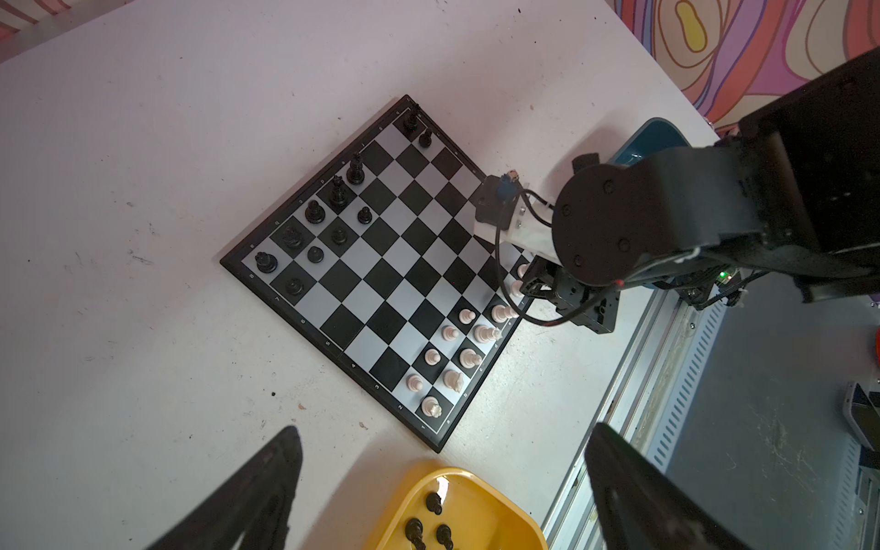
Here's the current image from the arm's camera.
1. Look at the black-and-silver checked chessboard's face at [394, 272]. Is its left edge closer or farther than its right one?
closer
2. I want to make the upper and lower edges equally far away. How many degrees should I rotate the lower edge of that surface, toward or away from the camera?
turn it away from the camera by 11°
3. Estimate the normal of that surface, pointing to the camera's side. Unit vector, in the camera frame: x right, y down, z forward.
(0.30, -0.18, -0.94)
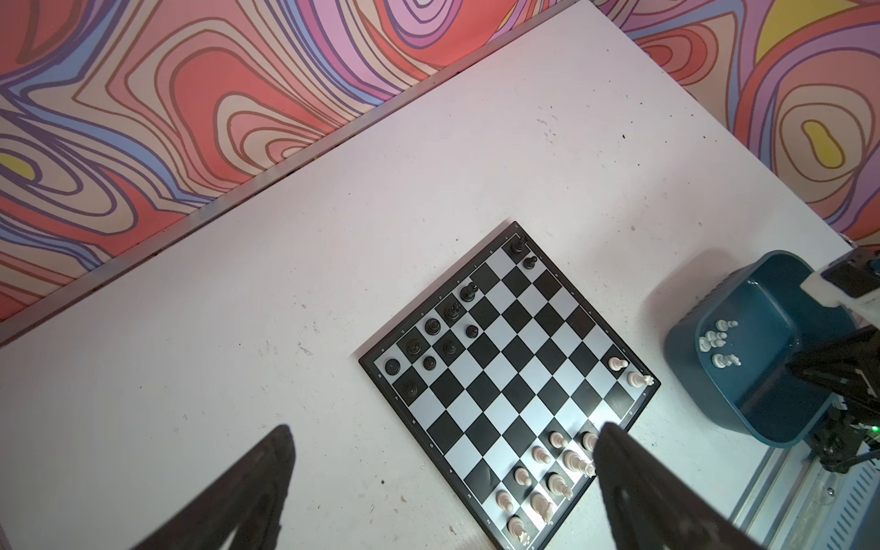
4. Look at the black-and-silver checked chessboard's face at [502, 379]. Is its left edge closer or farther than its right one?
closer
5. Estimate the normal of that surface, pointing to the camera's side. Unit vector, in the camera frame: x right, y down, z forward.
(0.12, -0.28, -0.95)
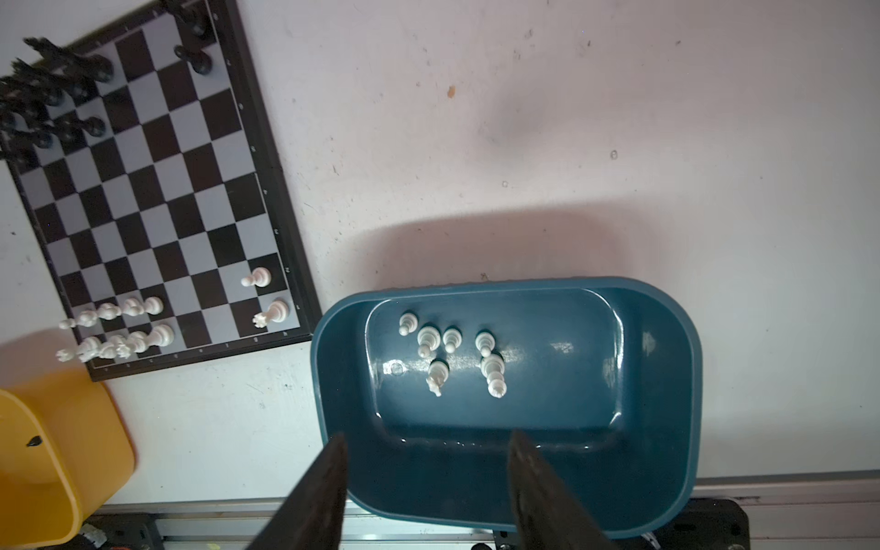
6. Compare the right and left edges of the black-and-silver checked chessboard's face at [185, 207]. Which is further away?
left
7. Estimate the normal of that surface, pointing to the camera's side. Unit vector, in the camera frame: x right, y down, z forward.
(-0.13, 0.18, -0.97)
